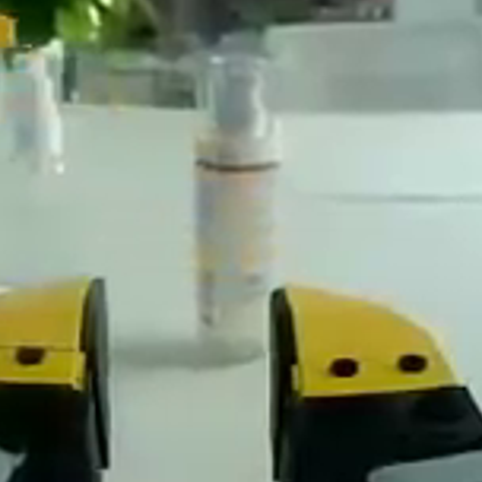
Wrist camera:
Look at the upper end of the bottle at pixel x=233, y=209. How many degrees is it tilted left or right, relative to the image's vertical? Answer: right by 3 deg
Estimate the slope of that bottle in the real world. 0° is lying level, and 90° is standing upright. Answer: 86 deg
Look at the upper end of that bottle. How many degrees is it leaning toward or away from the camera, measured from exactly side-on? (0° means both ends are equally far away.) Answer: toward by 12 deg
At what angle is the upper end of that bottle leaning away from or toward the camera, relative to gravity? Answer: away by 3 deg
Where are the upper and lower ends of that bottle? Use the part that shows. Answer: x=240, y=56 and x=226, y=360
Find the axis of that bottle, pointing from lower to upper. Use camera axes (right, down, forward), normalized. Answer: [0.04, -0.97, -0.24]
